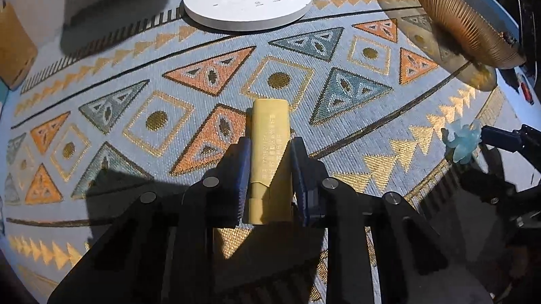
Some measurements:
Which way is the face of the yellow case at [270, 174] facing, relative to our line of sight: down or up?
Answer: up
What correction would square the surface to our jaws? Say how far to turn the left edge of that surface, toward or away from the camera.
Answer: turn it away from the camera by 3 degrees
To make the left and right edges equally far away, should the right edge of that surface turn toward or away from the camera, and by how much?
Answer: turn it toward the camera by 5 degrees
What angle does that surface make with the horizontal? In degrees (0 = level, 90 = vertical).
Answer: 3 degrees
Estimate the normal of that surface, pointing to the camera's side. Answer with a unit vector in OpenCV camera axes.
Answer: x=0.08, y=-0.28, z=-0.96
